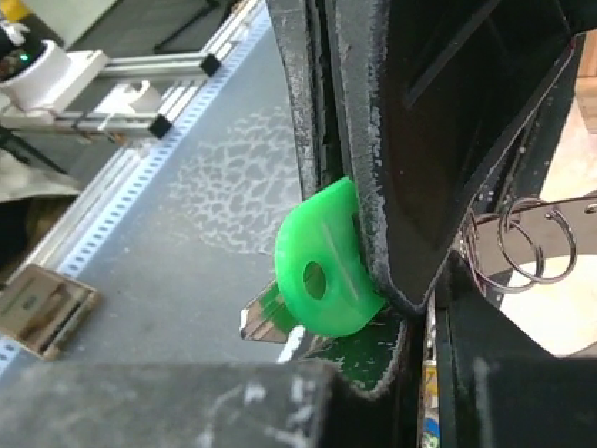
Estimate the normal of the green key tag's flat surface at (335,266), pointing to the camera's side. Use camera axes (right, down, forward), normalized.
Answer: x=0.67, y=-0.12, z=-0.73
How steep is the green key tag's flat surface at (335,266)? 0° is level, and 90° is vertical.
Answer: 81 deg
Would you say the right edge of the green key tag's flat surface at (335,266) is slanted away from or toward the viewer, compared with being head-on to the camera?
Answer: away
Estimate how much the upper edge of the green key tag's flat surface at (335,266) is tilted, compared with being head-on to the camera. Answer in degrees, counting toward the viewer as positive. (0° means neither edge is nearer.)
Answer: -6
